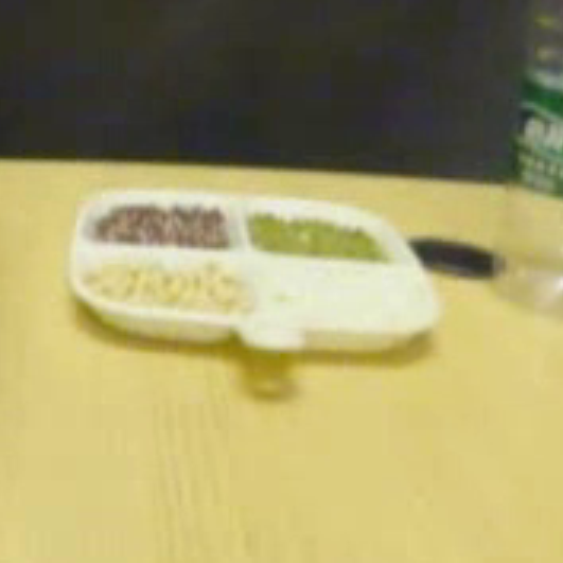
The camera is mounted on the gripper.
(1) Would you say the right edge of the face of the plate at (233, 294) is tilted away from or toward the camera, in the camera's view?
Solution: away from the camera
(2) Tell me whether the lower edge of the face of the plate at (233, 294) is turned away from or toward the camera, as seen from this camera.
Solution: toward the camera
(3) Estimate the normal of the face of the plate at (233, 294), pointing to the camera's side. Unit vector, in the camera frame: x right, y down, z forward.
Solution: (0.16, -0.88, -0.45)
